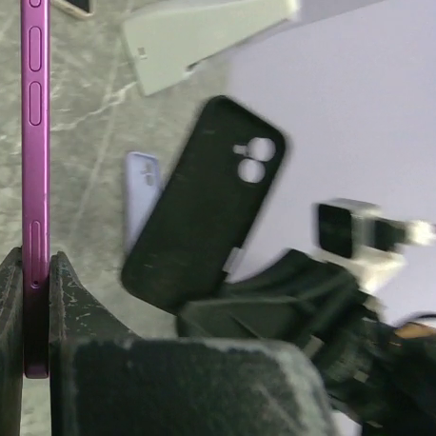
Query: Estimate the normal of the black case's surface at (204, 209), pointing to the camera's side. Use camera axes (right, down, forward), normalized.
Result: [0.53, 0.15, -0.83]
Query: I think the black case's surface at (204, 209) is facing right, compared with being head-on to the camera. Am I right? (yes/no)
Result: yes
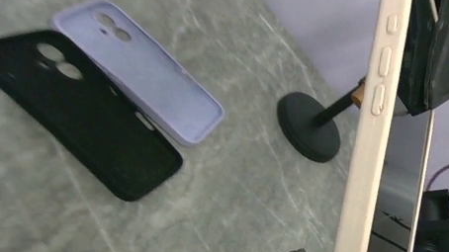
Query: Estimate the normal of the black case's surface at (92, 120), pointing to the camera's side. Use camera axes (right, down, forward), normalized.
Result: [0.57, -0.53, -0.63]
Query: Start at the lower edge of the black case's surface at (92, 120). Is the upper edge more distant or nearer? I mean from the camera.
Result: more distant
